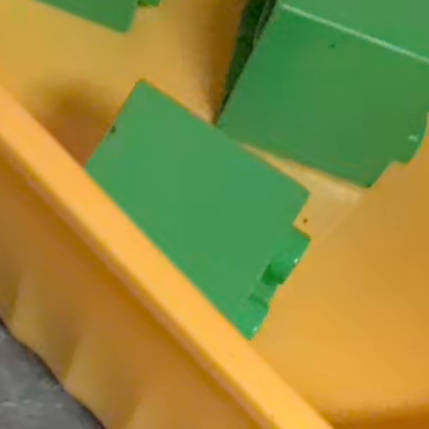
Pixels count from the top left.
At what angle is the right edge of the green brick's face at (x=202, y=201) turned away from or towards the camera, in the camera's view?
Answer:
Away by 19 degrees.
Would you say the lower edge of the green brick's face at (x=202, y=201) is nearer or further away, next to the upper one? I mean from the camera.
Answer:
Nearer.
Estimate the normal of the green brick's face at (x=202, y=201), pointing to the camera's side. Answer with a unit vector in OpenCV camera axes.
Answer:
x=0.29, y=-0.53, z=-0.80
